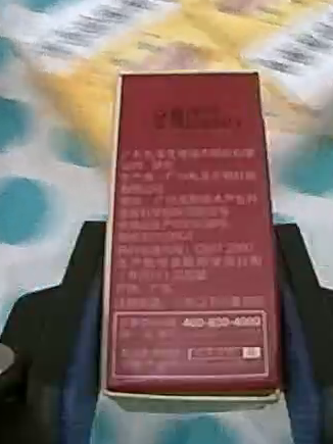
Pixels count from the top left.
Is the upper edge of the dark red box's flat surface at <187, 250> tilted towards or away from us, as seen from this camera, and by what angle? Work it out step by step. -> Normal (right, down, forward): (-0.04, -0.36, -0.93)
Result: 19° away from us
